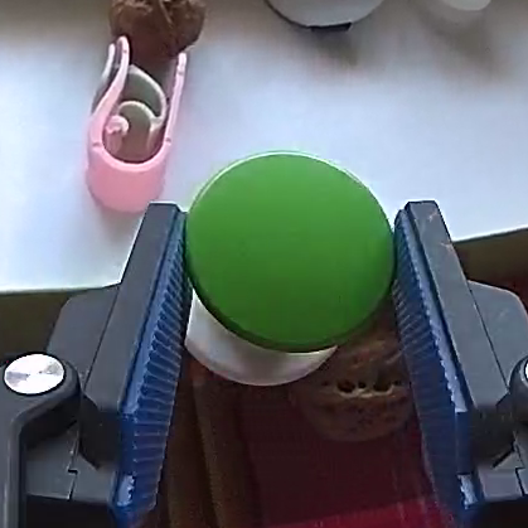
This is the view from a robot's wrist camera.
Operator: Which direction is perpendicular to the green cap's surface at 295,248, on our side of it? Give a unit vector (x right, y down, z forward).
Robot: x=0.08, y=-0.33, z=-0.94
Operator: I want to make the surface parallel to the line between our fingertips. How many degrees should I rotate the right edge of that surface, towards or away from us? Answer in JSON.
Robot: {"turn": "towards", "degrees": 6}
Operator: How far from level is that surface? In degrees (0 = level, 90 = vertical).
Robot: 10 degrees.
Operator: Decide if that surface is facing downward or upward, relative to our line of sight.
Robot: Up.
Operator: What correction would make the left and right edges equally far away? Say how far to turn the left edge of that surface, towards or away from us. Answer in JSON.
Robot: {"turn": "away", "degrees": 7}
